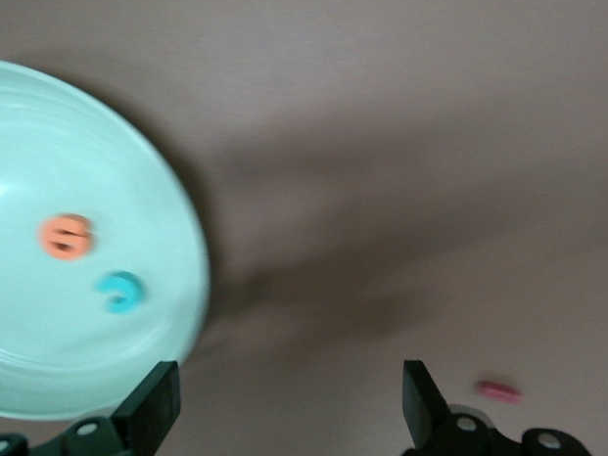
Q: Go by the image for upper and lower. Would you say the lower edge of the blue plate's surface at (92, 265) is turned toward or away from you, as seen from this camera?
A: away from me
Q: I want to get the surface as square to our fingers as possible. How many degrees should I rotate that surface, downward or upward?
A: turn it upward by 12 degrees
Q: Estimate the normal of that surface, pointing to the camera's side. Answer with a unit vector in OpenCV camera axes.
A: [-0.01, 0.29, -0.96]
